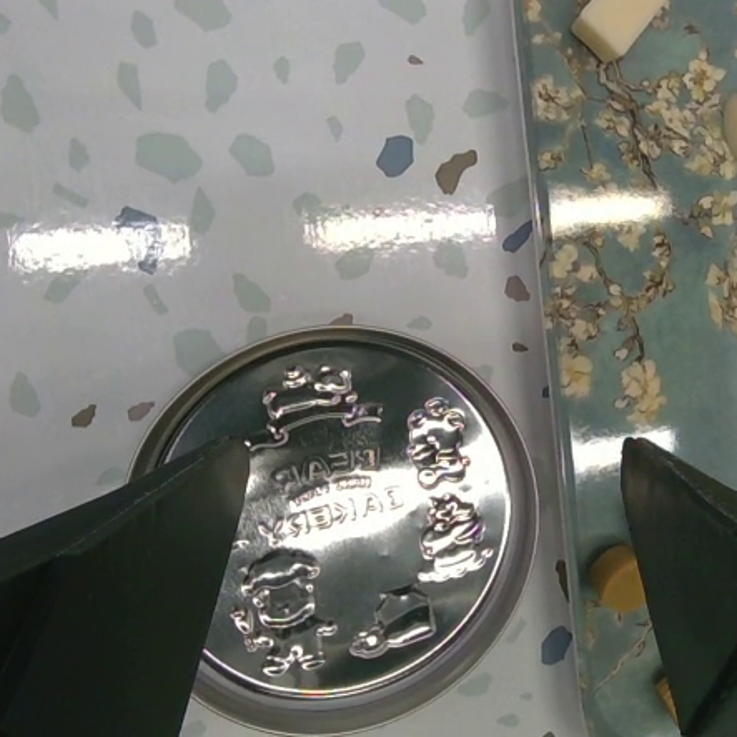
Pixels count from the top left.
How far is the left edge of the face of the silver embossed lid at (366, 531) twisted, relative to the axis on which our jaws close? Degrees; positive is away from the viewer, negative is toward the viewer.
-14
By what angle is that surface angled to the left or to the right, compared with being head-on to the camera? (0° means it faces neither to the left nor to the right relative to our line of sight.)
right by 7°
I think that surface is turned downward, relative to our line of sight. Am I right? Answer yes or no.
yes
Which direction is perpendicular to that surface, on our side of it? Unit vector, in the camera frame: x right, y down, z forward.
(0.11, 0.09, -0.99)
